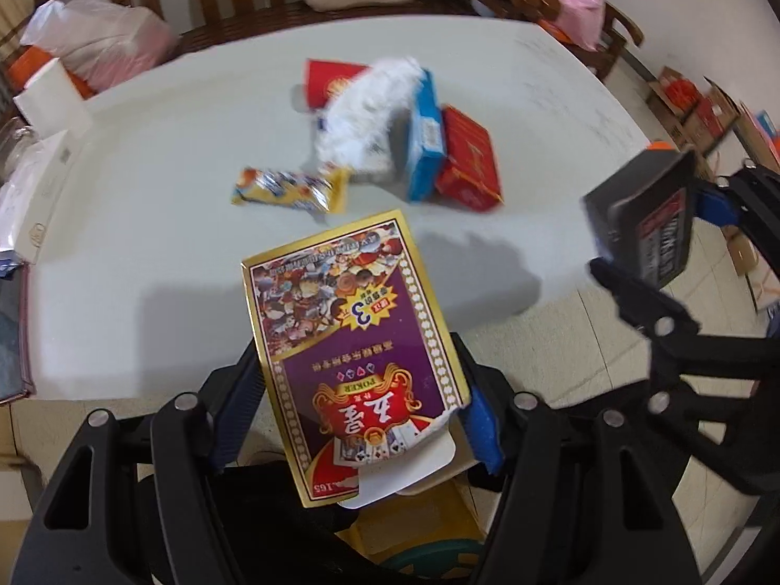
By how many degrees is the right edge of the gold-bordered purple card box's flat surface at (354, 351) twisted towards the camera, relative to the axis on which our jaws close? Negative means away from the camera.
10
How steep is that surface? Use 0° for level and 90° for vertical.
9 deg.
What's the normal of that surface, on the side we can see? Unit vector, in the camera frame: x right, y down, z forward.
[-0.06, -0.25, -0.97]
